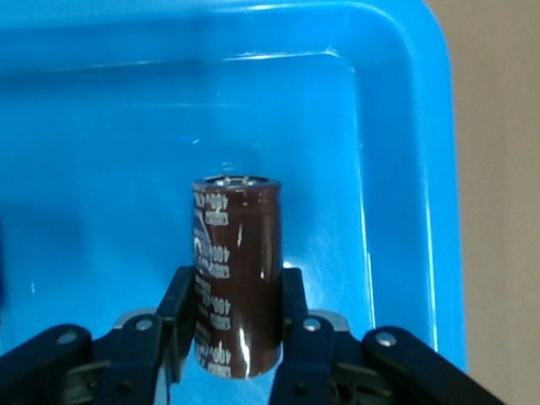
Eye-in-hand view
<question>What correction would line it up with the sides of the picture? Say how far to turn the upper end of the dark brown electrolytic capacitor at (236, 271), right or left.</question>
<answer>0°</answer>
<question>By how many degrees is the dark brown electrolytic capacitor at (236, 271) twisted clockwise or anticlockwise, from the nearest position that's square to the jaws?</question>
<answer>1° clockwise</answer>
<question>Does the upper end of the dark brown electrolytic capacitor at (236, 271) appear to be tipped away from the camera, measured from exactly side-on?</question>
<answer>No</answer>
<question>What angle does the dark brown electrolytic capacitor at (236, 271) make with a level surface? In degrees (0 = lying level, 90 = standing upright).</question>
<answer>1°</answer>
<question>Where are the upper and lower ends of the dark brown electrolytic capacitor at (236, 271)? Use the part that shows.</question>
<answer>(235, 175) and (237, 379)</answer>
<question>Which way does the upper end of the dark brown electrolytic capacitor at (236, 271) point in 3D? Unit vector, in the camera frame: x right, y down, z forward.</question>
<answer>x=0.00, y=-0.99, z=-0.17</answer>
